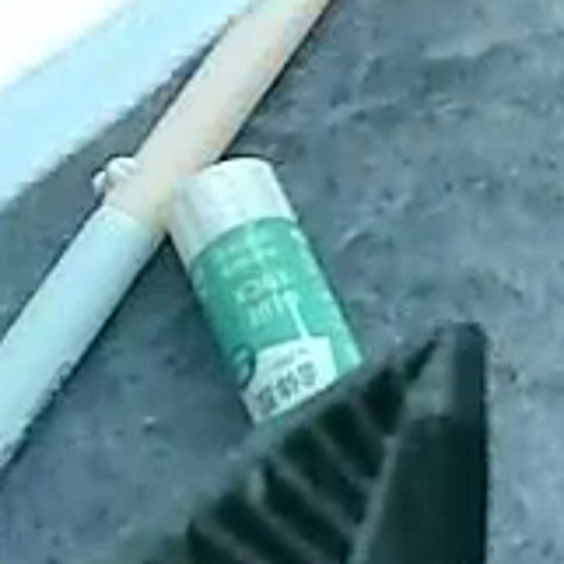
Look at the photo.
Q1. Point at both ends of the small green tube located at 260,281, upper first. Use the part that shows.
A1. 203,168 and 316,395

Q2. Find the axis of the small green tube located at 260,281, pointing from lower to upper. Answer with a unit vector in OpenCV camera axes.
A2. x=-0.41, y=-0.81, z=0.41

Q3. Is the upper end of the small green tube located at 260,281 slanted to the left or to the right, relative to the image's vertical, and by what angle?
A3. 26 deg to the left

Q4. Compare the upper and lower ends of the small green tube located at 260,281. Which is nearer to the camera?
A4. the lower end

